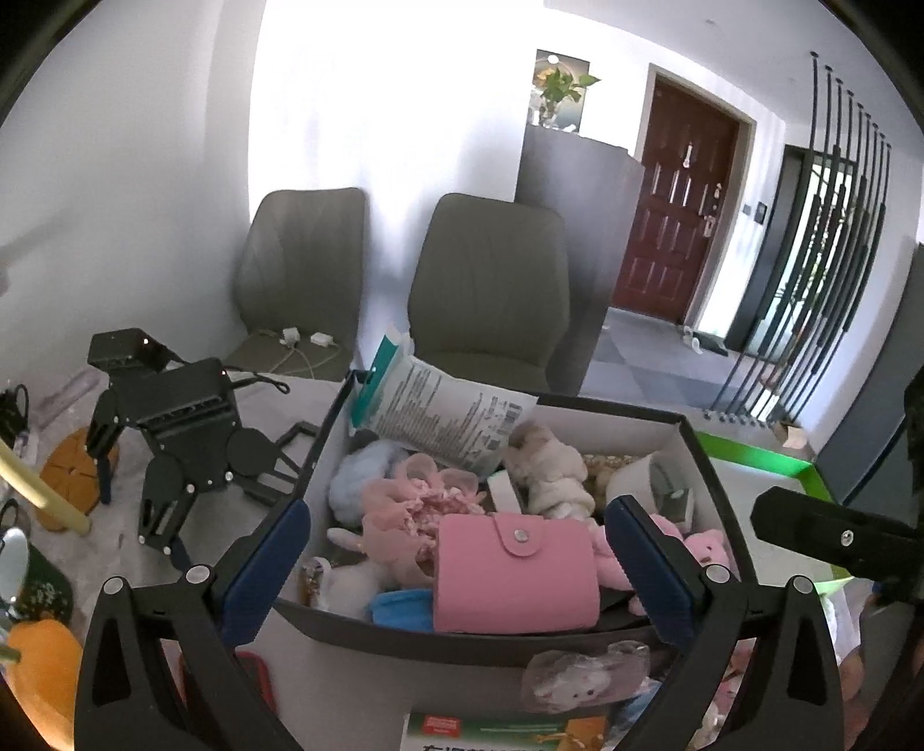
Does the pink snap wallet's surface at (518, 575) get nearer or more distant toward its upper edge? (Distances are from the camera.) more distant
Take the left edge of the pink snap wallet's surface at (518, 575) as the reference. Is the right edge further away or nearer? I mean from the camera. further away
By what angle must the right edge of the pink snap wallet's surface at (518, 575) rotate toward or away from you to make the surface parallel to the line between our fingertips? turn it 11 degrees toward me
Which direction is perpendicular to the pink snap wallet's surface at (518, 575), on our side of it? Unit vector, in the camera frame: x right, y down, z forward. x=0.21, y=-0.71, z=-0.67
